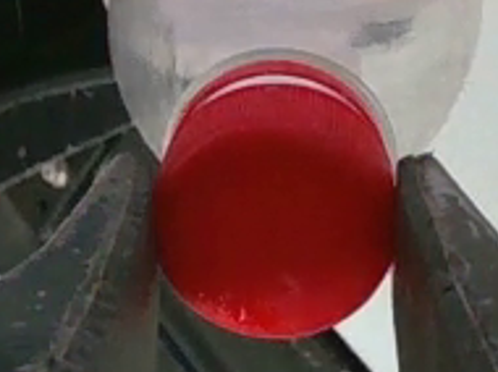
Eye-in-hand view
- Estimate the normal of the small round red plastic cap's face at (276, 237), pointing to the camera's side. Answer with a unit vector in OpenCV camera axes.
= (0.00, 0.42, -0.91)
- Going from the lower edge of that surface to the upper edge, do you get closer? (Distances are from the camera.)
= yes
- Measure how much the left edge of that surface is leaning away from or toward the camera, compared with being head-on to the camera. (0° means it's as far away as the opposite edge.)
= toward the camera by 1 degree
